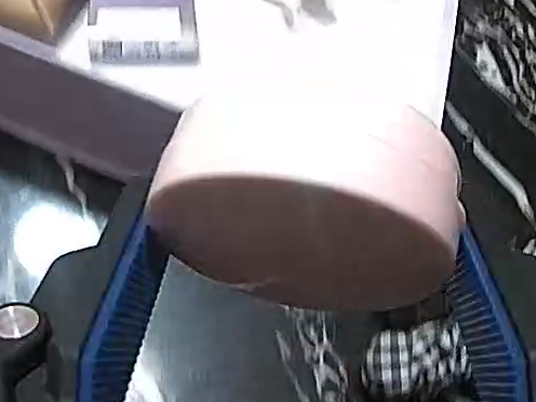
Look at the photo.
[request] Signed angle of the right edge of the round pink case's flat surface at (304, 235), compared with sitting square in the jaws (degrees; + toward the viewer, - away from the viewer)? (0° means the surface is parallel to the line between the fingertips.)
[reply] 11
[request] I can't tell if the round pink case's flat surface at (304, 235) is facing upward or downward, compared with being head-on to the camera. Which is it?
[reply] Down.
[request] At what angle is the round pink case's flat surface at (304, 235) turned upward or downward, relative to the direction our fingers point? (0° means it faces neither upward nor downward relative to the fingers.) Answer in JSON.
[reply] {"direction": "down", "degrees": 29}
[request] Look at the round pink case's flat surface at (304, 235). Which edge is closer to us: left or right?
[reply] Right.
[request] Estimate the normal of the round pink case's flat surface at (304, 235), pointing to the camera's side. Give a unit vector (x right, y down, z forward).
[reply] x=-0.21, y=0.85, z=-0.48
